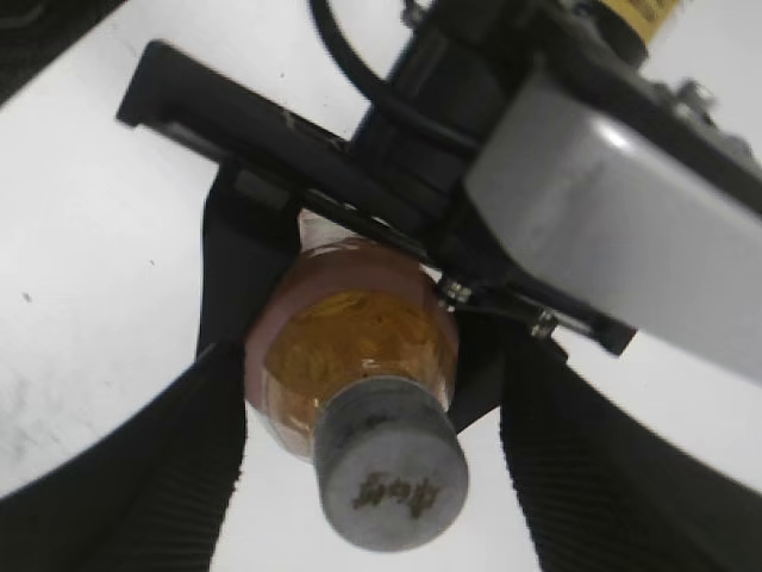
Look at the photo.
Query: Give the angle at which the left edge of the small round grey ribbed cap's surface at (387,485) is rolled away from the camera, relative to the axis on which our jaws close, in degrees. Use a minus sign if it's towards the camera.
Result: -10
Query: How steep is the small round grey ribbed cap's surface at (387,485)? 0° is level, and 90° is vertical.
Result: 4°
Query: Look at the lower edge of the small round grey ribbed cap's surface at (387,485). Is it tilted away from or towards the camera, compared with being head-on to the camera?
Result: Away from the camera
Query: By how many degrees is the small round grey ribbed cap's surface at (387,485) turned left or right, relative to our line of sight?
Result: 14° right
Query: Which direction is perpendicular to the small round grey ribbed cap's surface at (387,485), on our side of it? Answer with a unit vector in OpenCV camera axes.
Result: [0.20, 0.23, -0.95]
